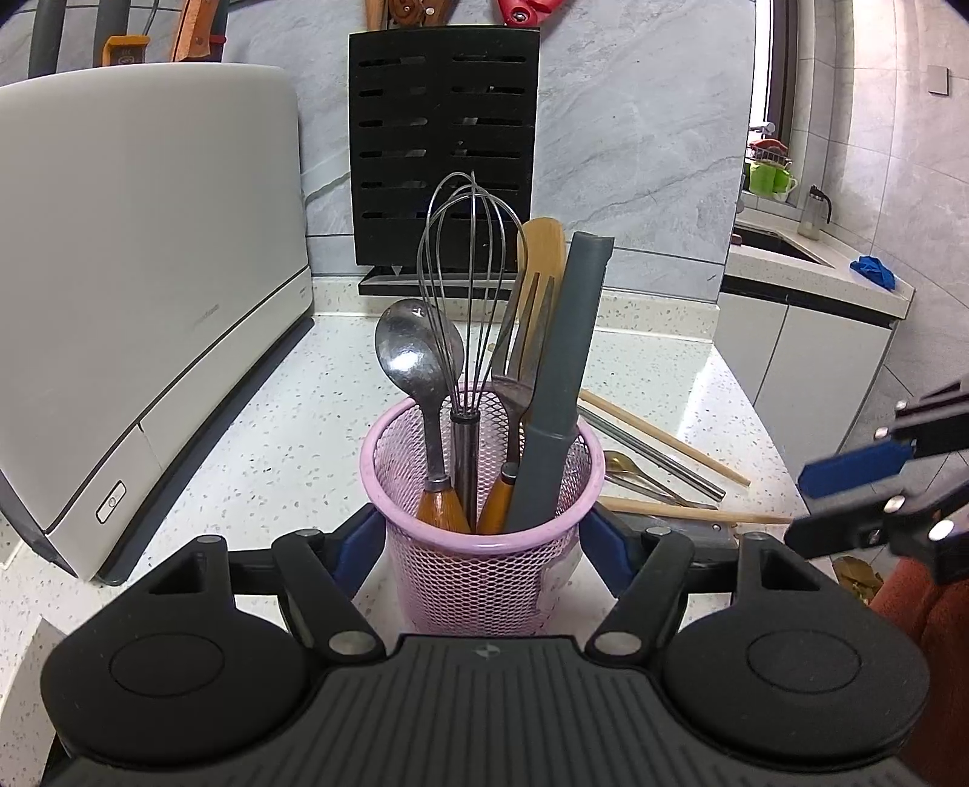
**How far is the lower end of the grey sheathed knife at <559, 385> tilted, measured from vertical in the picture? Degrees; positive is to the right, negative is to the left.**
-12

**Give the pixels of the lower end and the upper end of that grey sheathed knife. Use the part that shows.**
<523, 536> and <589, 232>

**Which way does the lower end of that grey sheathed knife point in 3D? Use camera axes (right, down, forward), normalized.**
x=-0.21, y=0.98, z=0.04

